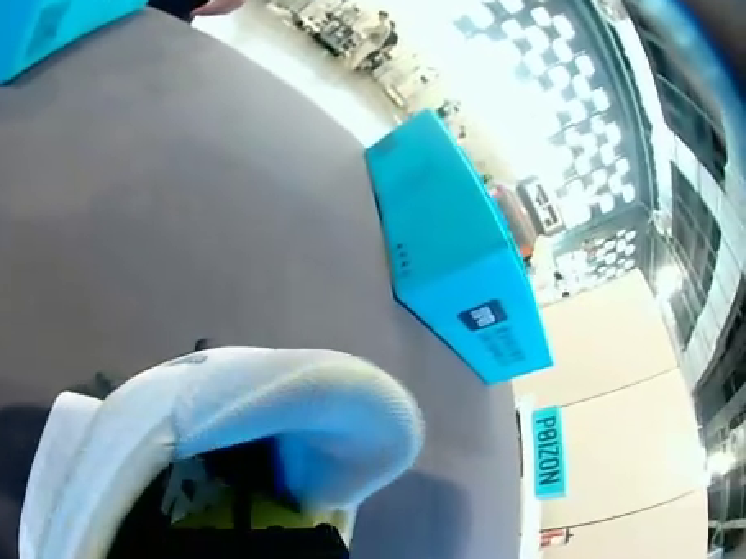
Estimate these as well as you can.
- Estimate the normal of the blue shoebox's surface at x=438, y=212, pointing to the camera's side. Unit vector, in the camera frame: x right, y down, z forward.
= (-0.60, -0.43, -0.67)
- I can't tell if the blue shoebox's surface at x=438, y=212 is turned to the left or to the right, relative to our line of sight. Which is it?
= left
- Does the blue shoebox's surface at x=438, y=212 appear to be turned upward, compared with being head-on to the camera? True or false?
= true
